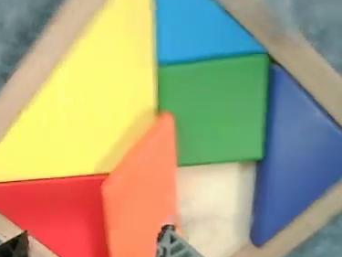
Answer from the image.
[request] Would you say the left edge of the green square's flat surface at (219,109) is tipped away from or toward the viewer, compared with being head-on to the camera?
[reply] Toward
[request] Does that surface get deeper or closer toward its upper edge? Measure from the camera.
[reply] Closer
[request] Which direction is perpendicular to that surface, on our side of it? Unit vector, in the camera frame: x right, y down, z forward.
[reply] x=0.25, y=0.20, z=-0.95
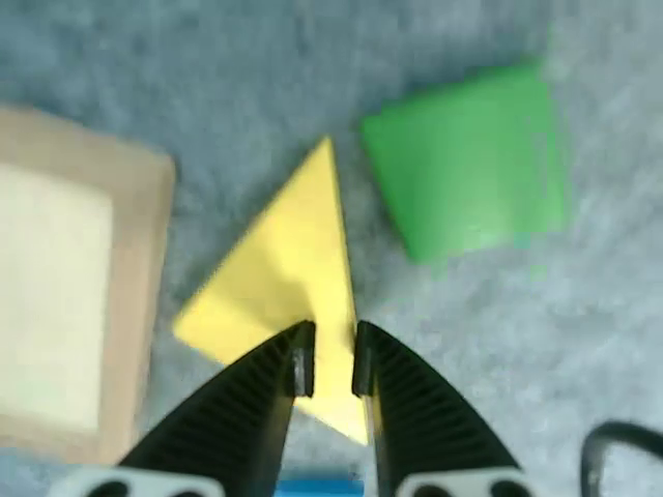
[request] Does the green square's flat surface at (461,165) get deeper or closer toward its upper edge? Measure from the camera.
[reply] Closer
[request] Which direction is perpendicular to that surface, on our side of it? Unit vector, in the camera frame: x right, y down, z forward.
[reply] x=-0.10, y=0.55, z=-0.83
